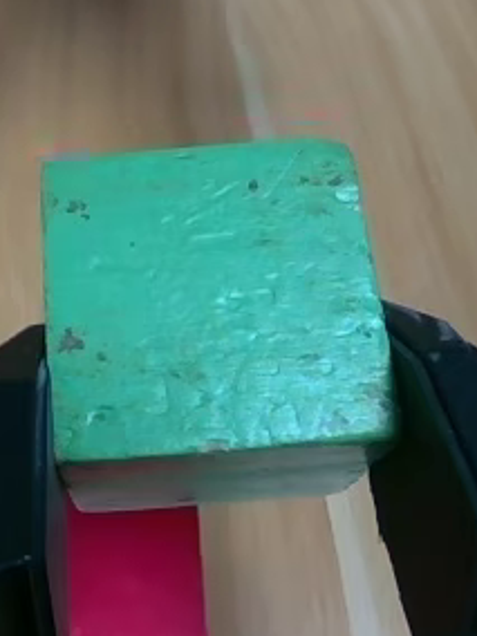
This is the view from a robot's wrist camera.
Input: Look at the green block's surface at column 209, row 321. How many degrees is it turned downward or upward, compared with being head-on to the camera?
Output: 22° up.
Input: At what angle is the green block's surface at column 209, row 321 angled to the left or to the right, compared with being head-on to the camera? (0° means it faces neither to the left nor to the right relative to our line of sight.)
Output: 4° right.
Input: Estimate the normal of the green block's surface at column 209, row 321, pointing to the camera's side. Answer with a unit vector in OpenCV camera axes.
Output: x=0.09, y=-0.37, z=-0.92
